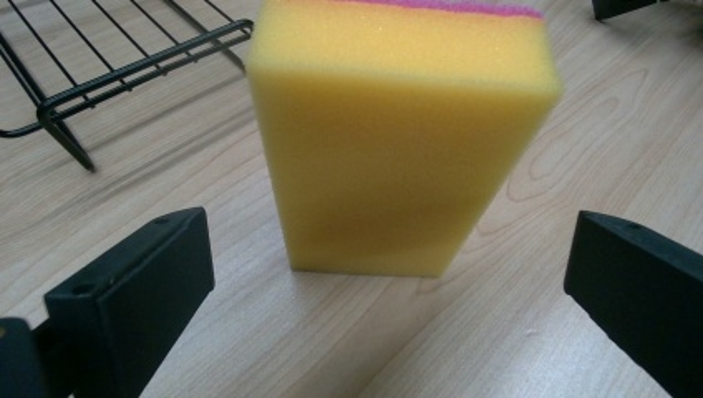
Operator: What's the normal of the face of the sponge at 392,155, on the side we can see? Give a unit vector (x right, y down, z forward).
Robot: [-0.05, 0.83, -0.56]
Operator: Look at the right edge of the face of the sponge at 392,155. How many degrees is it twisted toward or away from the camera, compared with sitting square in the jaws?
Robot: toward by 3°
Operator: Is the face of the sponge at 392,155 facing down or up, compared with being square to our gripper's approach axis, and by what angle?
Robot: down by 38°
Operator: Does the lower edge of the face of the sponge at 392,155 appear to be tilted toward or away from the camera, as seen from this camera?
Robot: away
